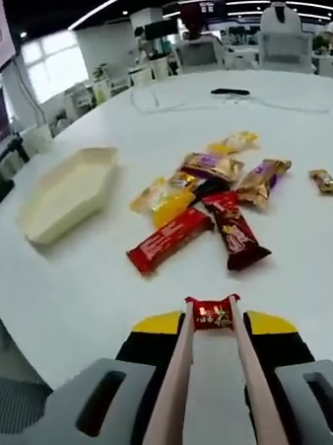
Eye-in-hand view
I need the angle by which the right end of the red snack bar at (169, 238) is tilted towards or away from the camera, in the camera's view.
7° away from the camera.
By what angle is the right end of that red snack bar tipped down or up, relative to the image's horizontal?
37° up.
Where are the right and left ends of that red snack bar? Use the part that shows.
(205, 212) and (134, 265)
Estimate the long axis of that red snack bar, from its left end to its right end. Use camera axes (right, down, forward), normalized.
(0.80, -0.58, 0.15)
